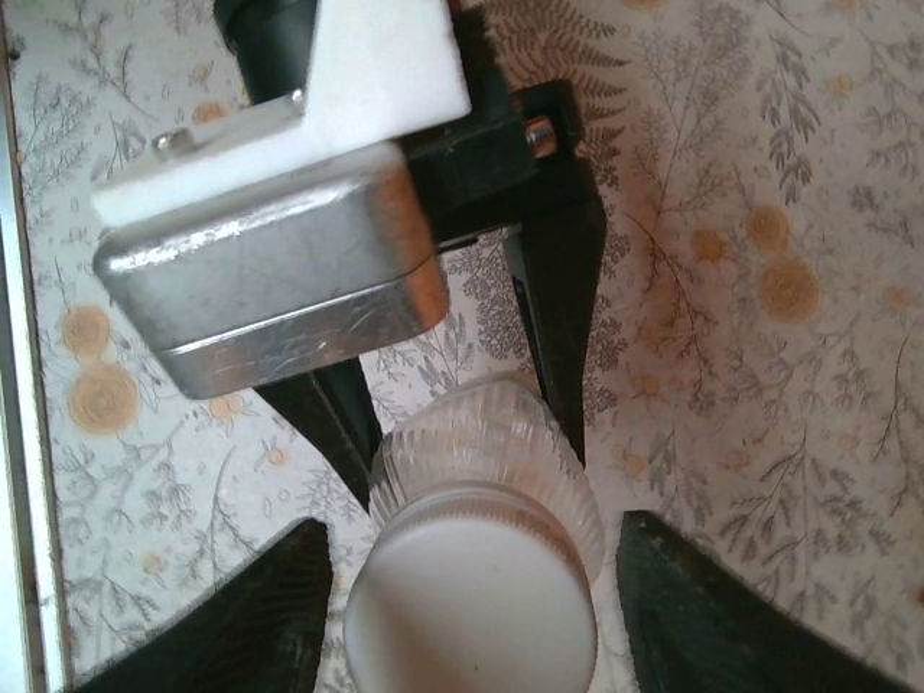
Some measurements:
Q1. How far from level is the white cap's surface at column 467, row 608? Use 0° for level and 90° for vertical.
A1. 8°

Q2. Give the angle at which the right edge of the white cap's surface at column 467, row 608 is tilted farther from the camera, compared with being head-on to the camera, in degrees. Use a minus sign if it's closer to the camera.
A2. -3

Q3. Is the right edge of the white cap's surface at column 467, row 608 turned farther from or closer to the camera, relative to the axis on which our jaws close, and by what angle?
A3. closer by 2°

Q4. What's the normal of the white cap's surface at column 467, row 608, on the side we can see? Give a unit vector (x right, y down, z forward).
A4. (-0.05, 0.02, -1.00)

